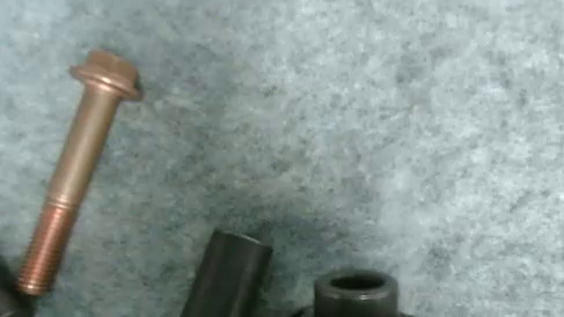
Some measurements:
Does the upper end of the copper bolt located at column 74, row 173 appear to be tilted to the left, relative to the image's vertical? No
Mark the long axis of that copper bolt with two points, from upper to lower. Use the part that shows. column 117, row 56 and column 31, row 294
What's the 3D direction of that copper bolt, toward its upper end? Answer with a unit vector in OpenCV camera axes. [0.31, -0.94, 0.17]
